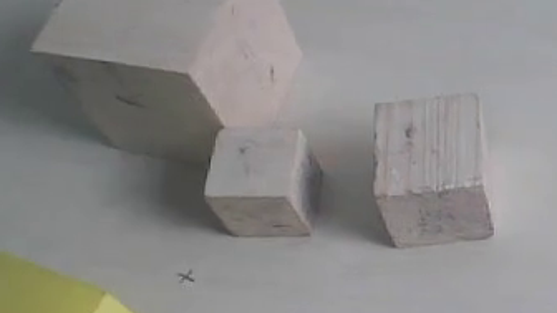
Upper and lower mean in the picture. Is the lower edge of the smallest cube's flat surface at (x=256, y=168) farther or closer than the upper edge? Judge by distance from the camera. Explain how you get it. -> Normal (right, down, forward): x=-0.32, y=-0.54, z=-0.78
Result: closer
